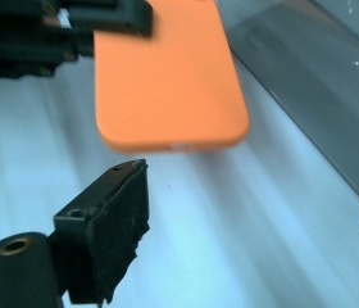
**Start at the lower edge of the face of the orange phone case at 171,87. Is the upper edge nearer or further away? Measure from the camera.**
further away

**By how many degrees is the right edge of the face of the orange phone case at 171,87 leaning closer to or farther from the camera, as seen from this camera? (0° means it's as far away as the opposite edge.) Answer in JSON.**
{"direction": "closer", "degrees": 4}

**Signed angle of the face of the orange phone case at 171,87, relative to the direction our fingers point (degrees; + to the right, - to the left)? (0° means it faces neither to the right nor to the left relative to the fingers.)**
8

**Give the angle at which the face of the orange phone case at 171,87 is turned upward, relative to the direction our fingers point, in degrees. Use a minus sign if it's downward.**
40

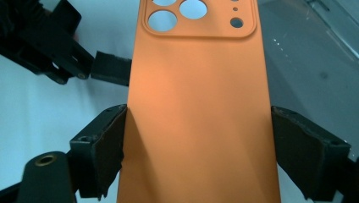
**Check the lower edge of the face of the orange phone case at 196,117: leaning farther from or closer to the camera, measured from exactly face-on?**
closer

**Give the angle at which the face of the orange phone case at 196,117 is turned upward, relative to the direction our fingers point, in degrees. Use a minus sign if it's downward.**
32

